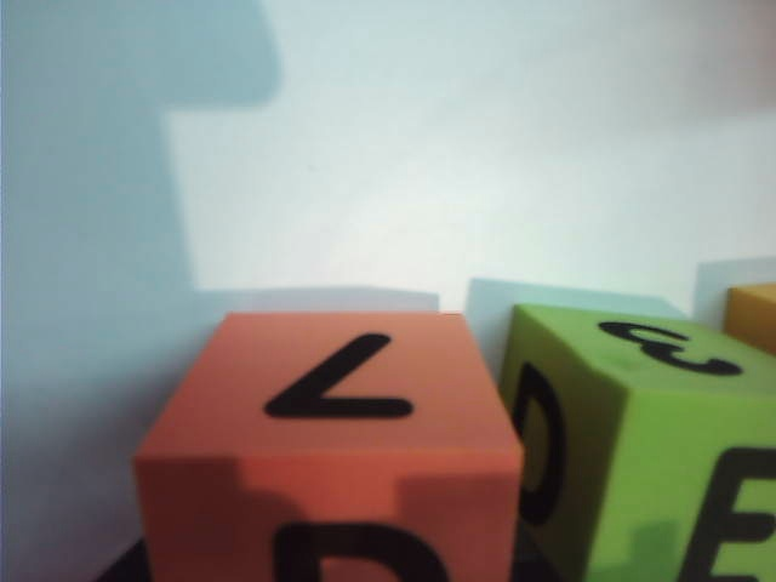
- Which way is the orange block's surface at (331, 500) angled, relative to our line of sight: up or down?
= Down
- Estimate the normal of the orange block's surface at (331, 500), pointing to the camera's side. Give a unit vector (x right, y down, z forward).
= x=0.06, y=0.31, z=-0.95
